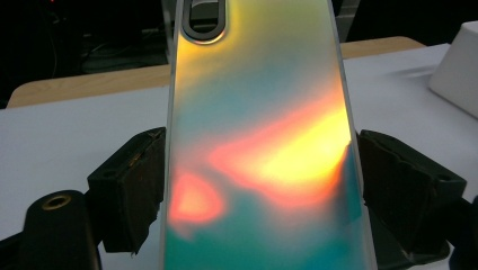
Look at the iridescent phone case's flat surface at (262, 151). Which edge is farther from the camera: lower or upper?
Upper.
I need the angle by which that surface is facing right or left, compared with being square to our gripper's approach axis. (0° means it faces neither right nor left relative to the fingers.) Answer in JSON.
{"direction": "right", "degrees": 1}
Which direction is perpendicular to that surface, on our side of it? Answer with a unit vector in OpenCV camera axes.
(0.02, -0.21, -0.98)
